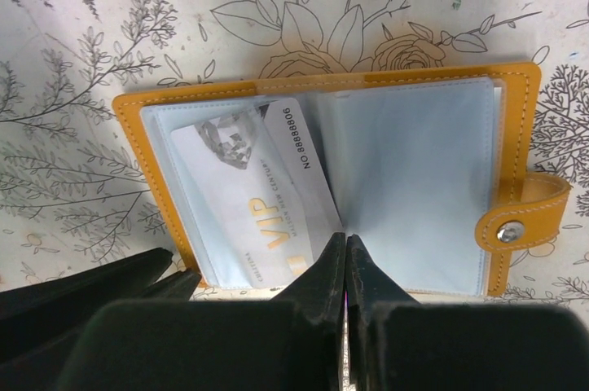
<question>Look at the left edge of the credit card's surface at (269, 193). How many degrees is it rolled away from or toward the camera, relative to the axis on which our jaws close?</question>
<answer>4 degrees away from the camera</answer>
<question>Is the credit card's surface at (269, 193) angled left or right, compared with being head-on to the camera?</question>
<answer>left</answer>
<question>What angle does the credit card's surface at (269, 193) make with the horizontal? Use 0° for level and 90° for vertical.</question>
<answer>3 degrees</answer>
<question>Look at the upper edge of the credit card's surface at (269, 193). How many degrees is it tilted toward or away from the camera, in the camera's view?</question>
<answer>30 degrees toward the camera</answer>
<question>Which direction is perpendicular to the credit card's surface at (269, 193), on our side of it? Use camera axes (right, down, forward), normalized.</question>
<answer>[-0.21, 0.49, -0.84]</answer>
